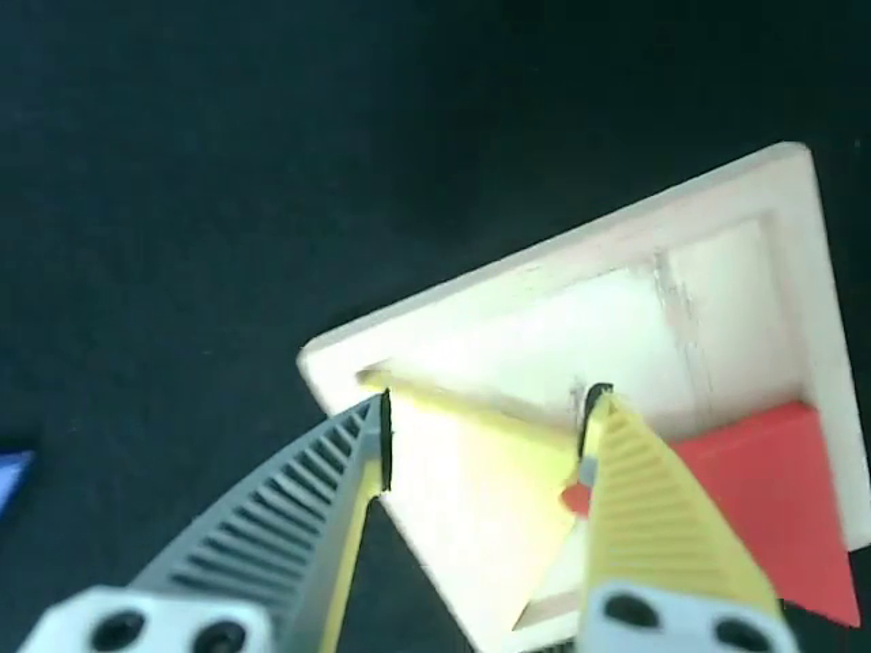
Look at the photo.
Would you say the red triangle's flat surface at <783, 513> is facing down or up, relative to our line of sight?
down

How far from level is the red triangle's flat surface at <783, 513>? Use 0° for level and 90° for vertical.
3 degrees

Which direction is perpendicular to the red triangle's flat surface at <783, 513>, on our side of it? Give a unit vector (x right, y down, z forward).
(0.02, 0.38, -0.93)

